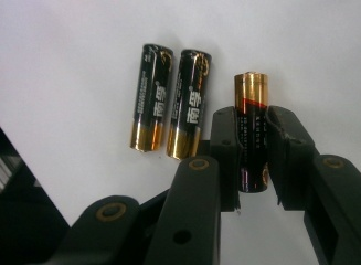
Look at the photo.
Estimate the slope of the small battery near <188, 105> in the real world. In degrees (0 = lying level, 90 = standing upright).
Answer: 2°
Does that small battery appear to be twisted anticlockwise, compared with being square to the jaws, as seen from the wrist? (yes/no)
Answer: No
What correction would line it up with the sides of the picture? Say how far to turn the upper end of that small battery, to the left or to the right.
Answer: Turn it 8° left
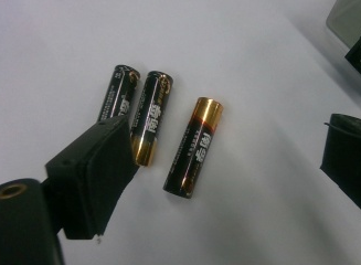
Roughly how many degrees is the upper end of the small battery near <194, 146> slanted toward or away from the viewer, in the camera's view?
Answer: 5° away
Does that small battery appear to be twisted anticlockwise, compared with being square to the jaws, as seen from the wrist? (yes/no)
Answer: No
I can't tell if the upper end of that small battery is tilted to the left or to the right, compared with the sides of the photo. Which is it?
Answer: Right
